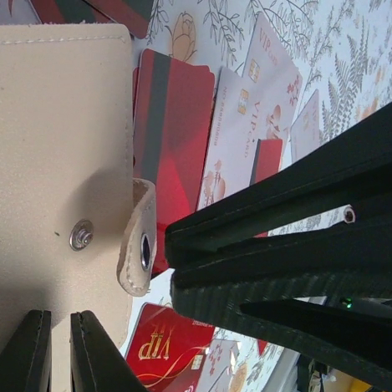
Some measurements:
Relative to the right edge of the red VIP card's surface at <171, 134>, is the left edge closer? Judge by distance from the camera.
yes
